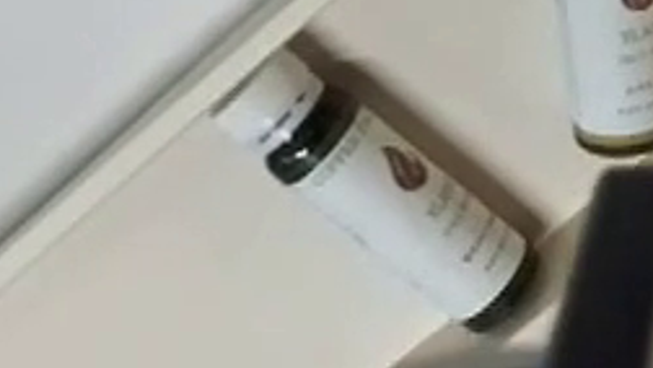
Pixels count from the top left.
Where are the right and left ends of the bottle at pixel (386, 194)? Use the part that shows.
(523, 307) and (245, 78)
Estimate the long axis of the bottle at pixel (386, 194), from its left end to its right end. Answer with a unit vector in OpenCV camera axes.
x=0.75, y=0.64, z=0.18
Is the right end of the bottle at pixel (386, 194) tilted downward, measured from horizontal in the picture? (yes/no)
yes
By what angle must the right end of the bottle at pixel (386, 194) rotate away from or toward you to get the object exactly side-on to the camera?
turn it 12° toward me
